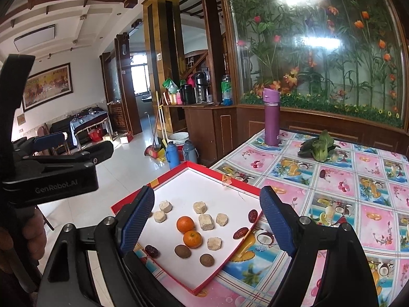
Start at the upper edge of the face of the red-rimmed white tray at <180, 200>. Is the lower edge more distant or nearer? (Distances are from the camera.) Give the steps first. Normal (right, down, forward): [-0.05, -0.88, -0.47]
Result: Nearer
